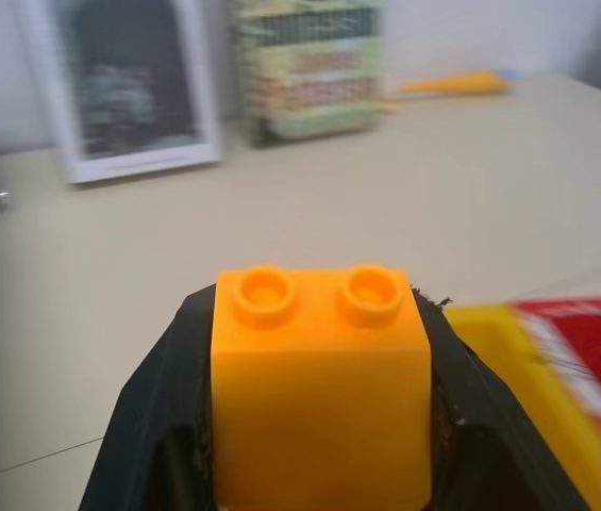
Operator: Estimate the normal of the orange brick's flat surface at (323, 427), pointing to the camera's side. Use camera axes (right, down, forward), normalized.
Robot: [0.09, 0.13, -0.99]
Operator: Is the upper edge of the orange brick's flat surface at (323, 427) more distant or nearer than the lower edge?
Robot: nearer
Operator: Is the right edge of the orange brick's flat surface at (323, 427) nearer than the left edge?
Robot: nope
